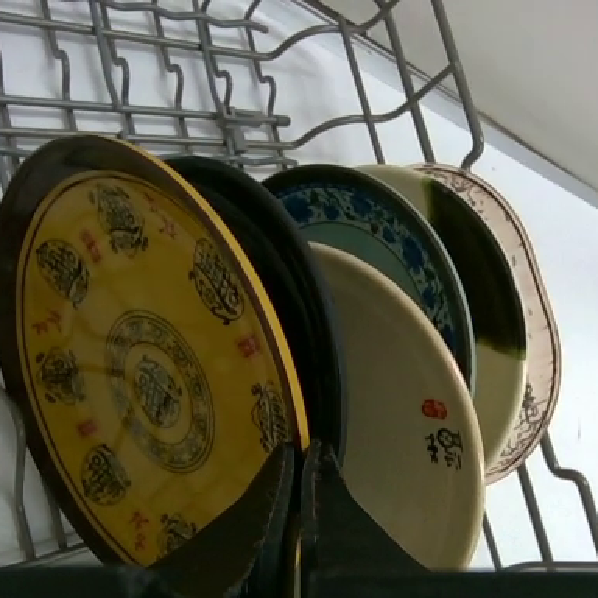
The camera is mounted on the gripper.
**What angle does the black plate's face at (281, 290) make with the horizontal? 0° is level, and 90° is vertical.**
60 degrees

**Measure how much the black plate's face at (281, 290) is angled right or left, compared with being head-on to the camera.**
28 degrees left

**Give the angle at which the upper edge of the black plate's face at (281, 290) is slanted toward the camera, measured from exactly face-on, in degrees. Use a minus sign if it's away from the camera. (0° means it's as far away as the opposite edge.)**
-6

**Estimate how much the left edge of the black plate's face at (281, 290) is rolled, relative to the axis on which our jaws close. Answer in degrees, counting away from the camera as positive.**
24

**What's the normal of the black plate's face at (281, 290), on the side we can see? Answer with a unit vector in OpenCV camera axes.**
x=-0.45, y=-0.07, z=-0.89

